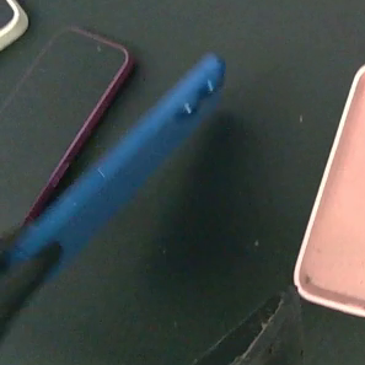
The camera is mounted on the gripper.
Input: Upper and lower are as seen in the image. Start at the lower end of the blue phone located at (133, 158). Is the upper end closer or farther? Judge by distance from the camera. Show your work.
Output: Ends: upper (225, 63); lower (24, 272)
Axis, lower to upper (right, down, forward): [0.60, -0.75, 0.27]
Result: Farther.
